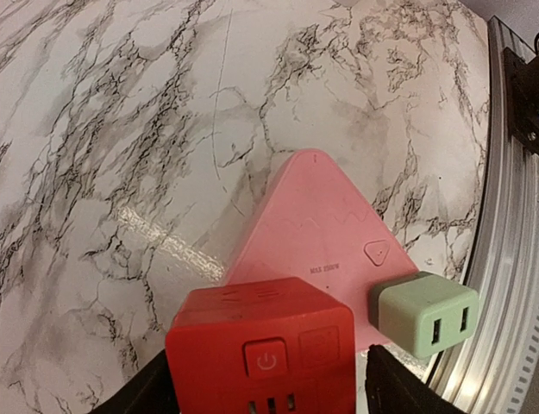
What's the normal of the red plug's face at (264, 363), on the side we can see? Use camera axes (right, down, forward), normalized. [0.14, -0.12, -0.98]
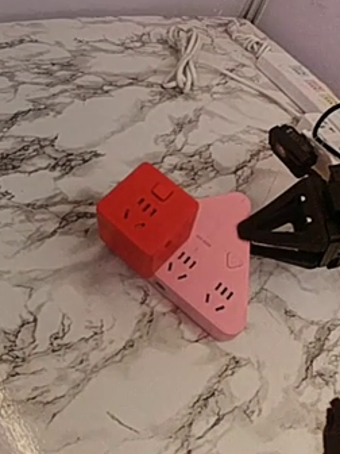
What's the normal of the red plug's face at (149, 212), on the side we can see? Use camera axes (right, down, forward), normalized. [0.05, -0.39, -0.92]
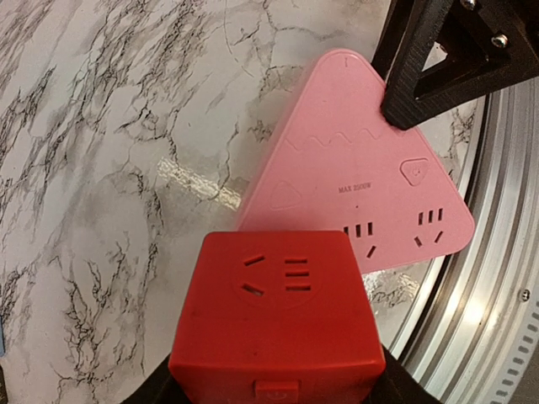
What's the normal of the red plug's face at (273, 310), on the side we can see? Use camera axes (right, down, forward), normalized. [-0.01, -0.86, -0.50]
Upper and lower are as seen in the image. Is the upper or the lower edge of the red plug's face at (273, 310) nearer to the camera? lower
